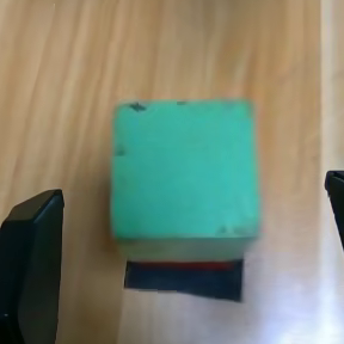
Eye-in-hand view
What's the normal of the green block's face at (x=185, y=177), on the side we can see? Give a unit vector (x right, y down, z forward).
x=0.04, y=-0.31, z=-0.95
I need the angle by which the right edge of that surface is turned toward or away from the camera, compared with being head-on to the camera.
Away by 4 degrees
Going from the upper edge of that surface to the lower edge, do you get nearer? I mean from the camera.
Yes
